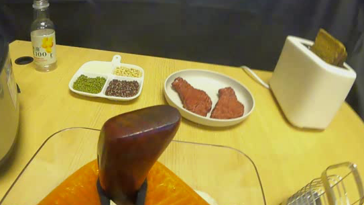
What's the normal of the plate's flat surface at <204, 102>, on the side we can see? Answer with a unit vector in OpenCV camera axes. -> (0.18, -0.78, -0.60)
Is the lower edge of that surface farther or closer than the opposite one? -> Closer.
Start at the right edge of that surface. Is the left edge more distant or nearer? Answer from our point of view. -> Nearer.
